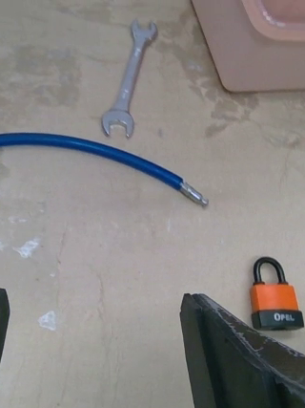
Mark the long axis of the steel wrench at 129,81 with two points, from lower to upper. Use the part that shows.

112,137 and 147,20

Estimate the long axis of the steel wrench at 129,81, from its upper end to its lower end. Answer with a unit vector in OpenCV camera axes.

[-0.20, 0.87, -0.45]

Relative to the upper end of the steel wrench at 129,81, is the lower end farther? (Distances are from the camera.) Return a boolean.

false

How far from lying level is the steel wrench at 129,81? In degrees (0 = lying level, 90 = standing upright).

0°

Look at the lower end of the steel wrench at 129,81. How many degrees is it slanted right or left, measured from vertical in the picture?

16° left

